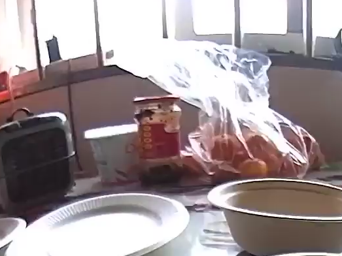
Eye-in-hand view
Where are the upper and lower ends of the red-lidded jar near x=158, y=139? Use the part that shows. x=157, y=96 and x=160, y=183
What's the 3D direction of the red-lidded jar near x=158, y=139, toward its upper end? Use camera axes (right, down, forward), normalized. x=-0.04, y=-1.00, z=-0.08
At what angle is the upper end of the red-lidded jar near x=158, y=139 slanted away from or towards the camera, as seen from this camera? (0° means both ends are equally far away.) 6 deg towards.
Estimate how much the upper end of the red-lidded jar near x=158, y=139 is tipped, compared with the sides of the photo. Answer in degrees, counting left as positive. 2
